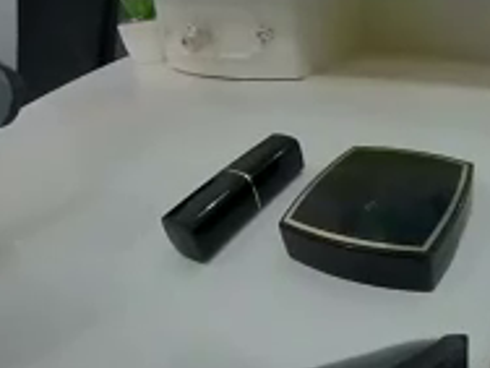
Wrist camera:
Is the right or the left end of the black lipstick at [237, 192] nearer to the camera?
Left.
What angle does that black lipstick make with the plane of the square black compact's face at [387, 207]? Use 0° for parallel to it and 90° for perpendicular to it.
0°.
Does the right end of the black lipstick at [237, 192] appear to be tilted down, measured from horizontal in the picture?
No.
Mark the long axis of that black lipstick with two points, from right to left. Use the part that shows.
[299, 143] and [174, 247]
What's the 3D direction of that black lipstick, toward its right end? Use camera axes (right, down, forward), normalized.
[0.67, -0.55, 0.49]
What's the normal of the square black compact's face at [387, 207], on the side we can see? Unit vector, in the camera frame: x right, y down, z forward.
[-0.29, -0.81, -0.52]
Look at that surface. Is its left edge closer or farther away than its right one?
Farther away.
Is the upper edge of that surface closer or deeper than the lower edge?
Deeper.
